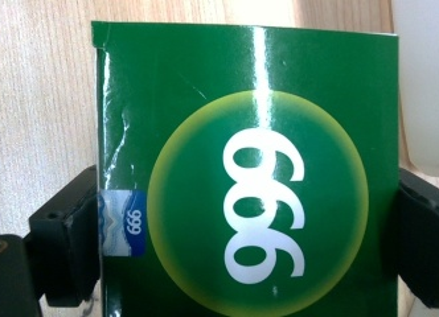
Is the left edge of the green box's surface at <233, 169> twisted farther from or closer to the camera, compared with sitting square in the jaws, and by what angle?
4 deg closer.
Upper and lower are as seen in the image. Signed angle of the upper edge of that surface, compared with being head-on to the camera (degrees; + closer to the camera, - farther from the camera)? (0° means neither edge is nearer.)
4
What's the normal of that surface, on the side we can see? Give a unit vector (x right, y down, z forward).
x=0.08, y=0.03, z=-1.00
